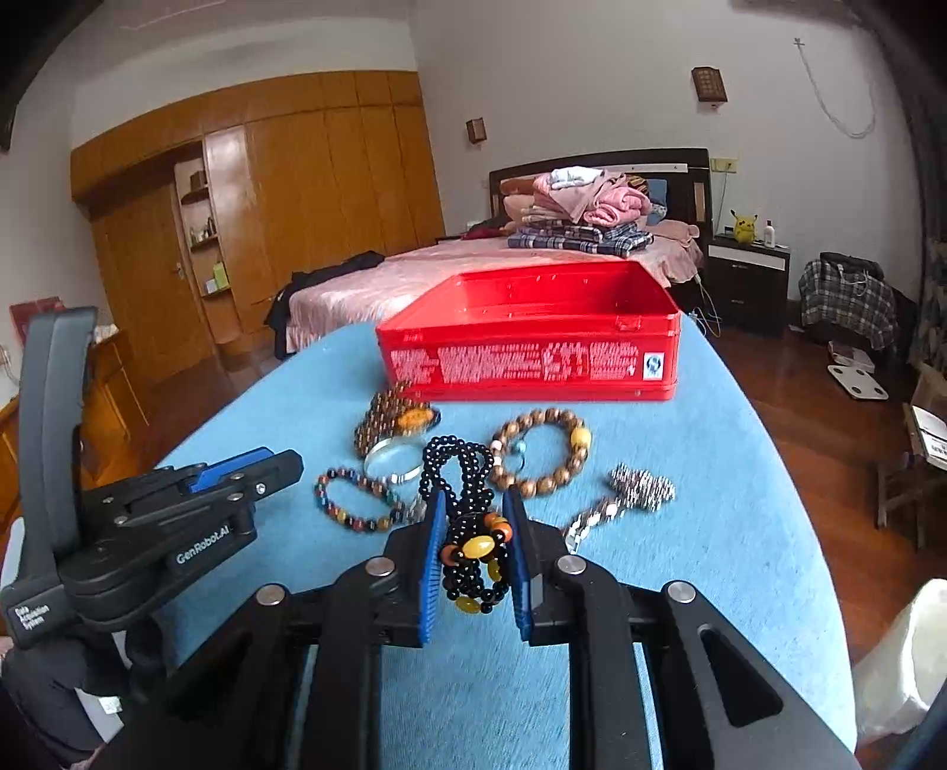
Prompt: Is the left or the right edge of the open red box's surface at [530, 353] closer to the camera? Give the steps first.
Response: Normal (right, down, forward): (-0.27, 0.47, -0.84)
Result: right

